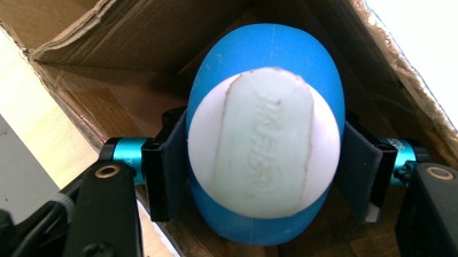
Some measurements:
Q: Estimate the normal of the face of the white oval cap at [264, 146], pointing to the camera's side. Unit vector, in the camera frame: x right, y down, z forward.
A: [-0.10, 0.22, -0.97]
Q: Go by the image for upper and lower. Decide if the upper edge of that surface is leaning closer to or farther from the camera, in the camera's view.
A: Closer
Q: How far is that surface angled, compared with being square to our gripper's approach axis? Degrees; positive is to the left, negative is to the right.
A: 5
